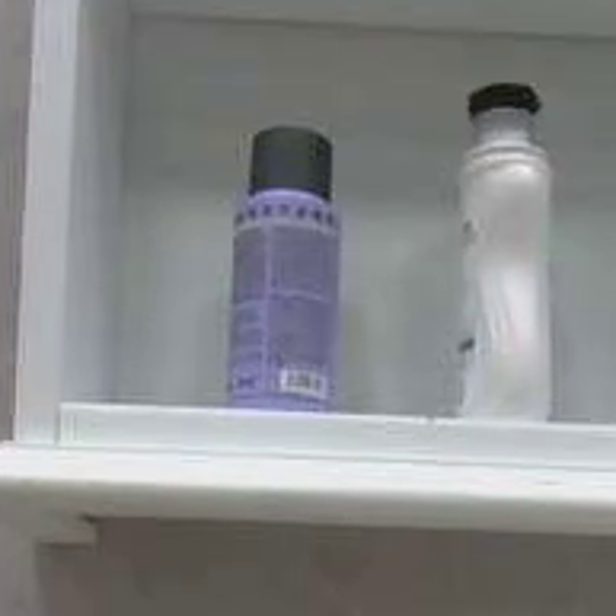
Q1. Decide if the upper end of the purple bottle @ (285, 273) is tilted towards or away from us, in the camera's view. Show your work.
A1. Ends: upper (296, 128); lower (275, 409)
Axis, lower to upper (right, down, forward): x=0.08, y=-0.93, z=0.36
Result: Away from us.

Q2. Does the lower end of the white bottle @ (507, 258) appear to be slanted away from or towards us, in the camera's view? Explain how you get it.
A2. Ends: lower (508, 420); upper (506, 84)
Axis, upper to lower (right, down, forward): x=-0.02, y=0.94, z=-0.35
Result: Towards us.

